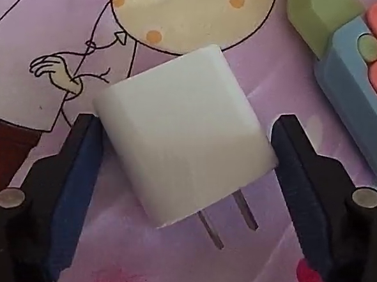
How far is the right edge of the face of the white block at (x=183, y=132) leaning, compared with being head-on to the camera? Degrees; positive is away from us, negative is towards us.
3
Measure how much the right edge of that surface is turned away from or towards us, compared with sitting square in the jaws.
away from us by 2 degrees
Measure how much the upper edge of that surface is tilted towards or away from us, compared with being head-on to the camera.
away from us by 8 degrees
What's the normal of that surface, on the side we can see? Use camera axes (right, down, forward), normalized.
x=0.07, y=-0.11, z=-0.99
